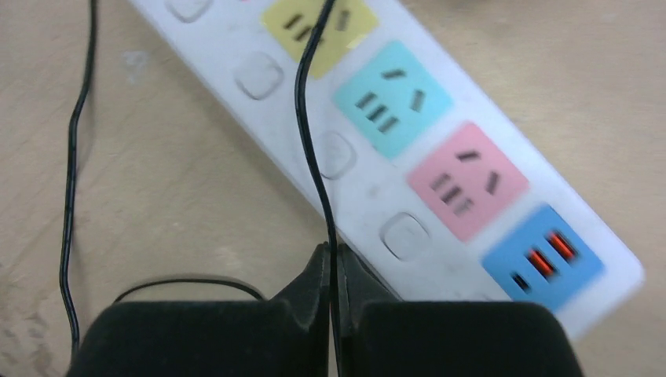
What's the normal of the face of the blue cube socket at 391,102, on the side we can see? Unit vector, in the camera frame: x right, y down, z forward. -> x=-0.09, y=0.04, z=-1.00
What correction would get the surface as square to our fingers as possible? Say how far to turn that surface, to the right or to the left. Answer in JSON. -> {"turn": "right", "degrees": 6}
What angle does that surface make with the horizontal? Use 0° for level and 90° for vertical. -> 2 deg
